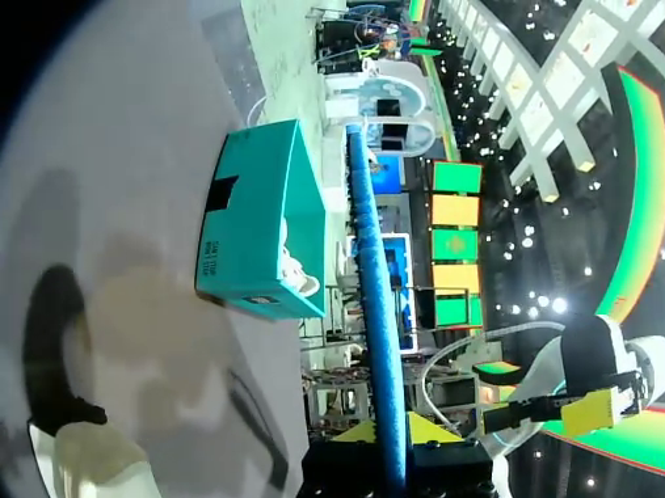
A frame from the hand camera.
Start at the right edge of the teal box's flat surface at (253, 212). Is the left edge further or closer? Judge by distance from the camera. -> Further
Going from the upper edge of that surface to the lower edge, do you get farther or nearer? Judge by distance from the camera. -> Nearer
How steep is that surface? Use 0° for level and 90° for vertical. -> 89°
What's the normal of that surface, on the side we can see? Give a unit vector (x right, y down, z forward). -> x=-0.15, y=-0.33, z=-0.93
